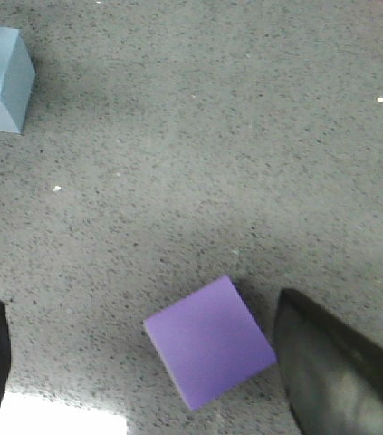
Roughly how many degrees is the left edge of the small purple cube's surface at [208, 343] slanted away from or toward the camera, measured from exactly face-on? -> 8 degrees toward.
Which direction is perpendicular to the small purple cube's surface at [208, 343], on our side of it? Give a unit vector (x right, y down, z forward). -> (0.11, -0.28, -0.95)
